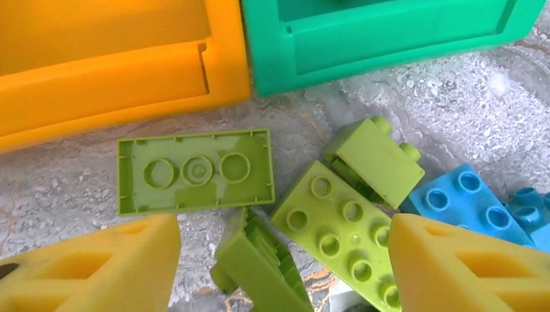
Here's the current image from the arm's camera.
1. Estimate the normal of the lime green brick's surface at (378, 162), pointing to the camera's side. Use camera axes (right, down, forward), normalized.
[0.07, -0.01, -1.00]
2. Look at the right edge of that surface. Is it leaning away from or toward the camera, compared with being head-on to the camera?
away
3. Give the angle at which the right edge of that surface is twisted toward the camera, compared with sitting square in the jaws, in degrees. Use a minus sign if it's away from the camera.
-6
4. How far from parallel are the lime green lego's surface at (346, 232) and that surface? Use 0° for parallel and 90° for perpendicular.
3 degrees
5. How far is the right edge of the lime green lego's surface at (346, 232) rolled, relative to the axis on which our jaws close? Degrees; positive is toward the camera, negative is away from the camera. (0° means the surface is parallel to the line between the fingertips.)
-3
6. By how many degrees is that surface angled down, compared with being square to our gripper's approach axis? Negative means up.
-33
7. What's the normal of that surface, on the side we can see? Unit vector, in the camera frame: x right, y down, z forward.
[0.03, 0.01, -1.00]
